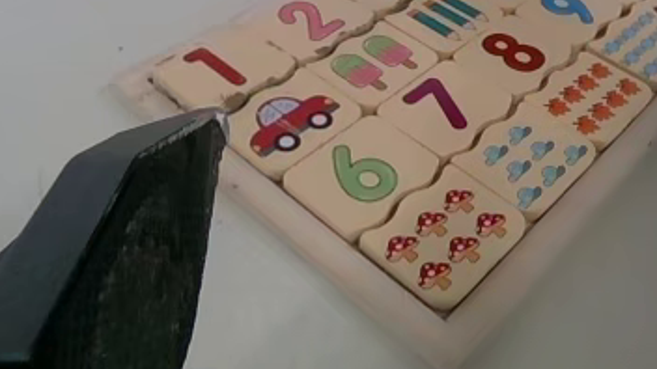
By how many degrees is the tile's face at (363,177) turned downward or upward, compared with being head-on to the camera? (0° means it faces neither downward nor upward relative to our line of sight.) Up by 41°
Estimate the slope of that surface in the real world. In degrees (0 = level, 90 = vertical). 1°
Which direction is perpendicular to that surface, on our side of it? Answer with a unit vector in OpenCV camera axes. [0.03, -0.64, -0.76]
